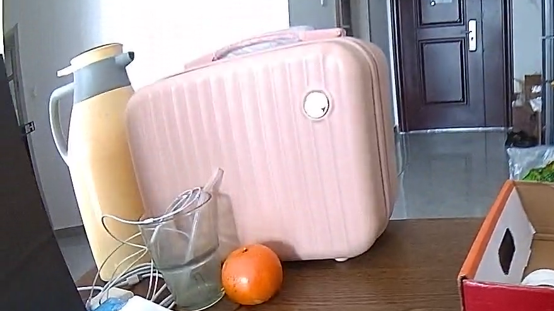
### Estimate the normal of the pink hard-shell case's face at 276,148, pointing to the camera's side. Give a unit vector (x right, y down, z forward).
x=-0.38, y=0.26, z=-0.89

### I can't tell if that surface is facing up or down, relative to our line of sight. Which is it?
down

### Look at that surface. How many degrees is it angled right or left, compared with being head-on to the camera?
left by 23 deg

